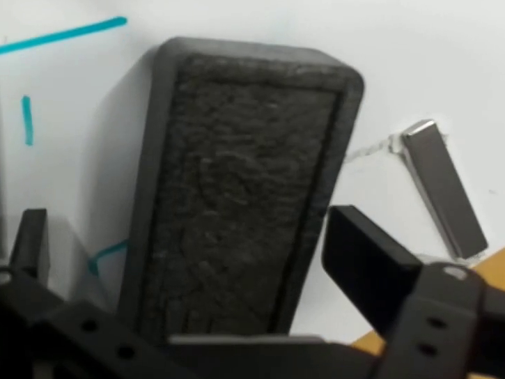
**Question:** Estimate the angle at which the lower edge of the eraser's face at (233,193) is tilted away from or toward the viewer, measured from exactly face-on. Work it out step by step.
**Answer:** Normal (right, down, forward): x=0.28, y=0.39, z=-0.88
Result: Away by 24 degrees

